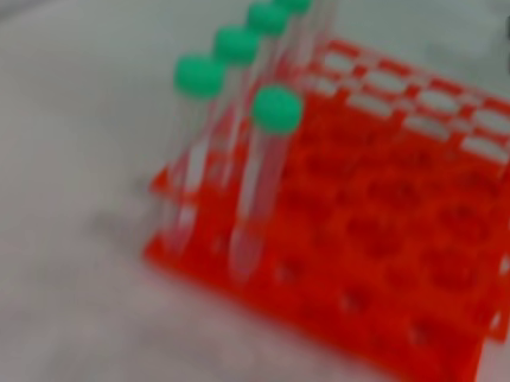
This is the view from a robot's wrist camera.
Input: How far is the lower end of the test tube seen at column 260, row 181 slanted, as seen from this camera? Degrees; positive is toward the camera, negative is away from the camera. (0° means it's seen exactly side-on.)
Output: -42
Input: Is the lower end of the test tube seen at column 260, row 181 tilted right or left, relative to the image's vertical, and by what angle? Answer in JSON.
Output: {"direction": "left", "degrees": 13}
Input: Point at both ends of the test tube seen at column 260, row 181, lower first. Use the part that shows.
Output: column 237, row 280 and column 282, row 87
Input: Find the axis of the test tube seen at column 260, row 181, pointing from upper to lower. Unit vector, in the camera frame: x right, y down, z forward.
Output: [-0.16, 0.73, 0.67]
